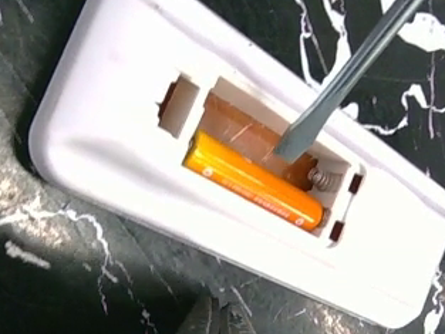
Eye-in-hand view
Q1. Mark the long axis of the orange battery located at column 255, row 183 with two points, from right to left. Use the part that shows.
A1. column 321, row 220 and column 188, row 145

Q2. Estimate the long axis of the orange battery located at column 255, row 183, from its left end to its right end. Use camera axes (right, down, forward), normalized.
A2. x=0.75, y=0.41, z=0.52

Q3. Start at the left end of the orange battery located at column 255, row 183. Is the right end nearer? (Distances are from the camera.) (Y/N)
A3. N

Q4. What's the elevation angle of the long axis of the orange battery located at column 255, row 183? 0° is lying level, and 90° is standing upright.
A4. 1 degree

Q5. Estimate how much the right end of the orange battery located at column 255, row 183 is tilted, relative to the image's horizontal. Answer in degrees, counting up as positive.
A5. -29

